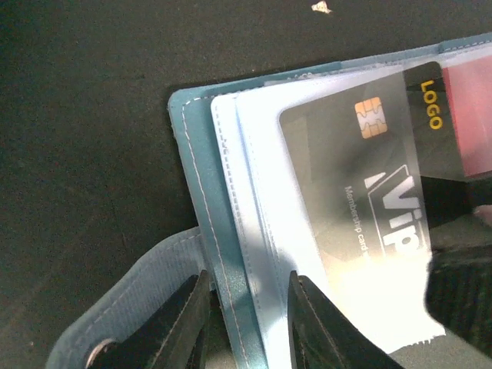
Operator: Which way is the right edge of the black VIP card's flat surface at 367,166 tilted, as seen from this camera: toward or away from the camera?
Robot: Away from the camera
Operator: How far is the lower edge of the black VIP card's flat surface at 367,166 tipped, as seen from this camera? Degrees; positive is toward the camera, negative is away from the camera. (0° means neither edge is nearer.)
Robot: -4
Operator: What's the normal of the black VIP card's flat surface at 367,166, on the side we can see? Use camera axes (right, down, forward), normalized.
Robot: [0.16, 0.11, -0.98]
